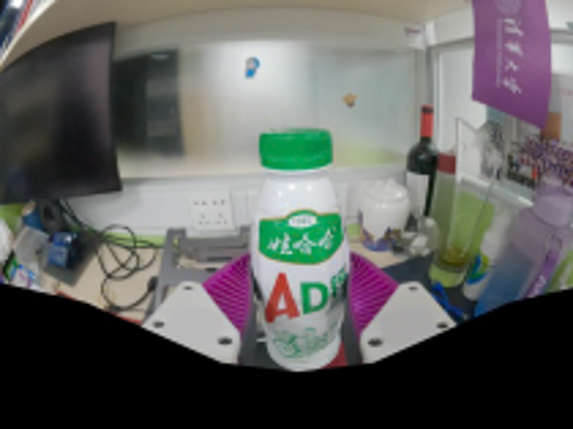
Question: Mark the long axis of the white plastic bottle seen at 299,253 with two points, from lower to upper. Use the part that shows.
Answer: 303,370 and 296,129

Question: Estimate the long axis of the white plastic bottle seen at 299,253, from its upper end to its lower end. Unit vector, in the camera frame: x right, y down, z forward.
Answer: [0.03, 0.97, 0.23]

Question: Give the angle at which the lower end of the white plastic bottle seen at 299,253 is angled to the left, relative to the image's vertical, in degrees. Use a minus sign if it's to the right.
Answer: -2

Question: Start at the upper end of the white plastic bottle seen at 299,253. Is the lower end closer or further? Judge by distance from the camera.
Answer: further

